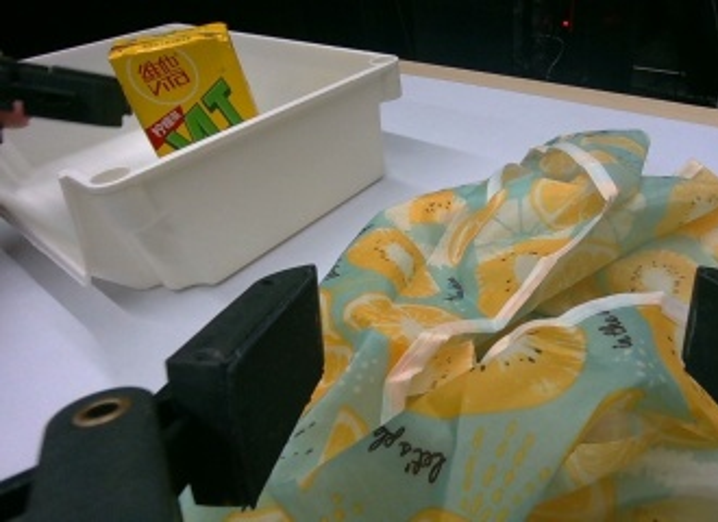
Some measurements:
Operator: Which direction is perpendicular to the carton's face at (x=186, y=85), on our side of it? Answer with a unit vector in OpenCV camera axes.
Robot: (0.31, 0.51, -0.80)
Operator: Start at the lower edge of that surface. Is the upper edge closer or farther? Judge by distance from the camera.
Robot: closer
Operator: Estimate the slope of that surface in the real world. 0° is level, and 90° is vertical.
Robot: 88°
